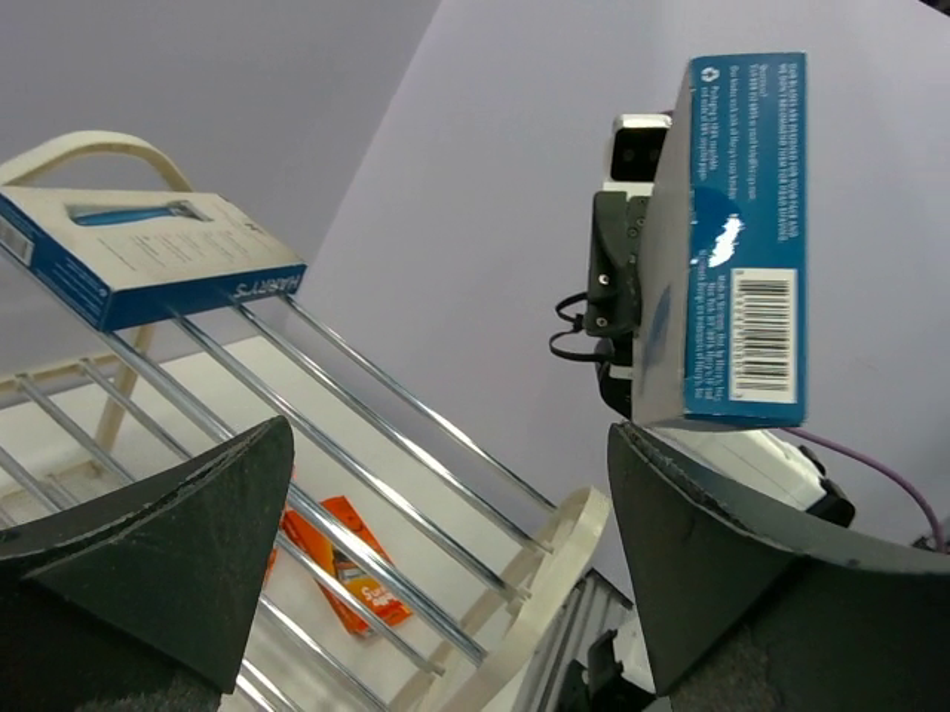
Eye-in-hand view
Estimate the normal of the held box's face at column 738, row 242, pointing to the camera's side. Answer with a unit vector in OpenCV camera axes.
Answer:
[-0.23, -0.15, -0.96]
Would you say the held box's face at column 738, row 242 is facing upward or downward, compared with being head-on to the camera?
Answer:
Upward
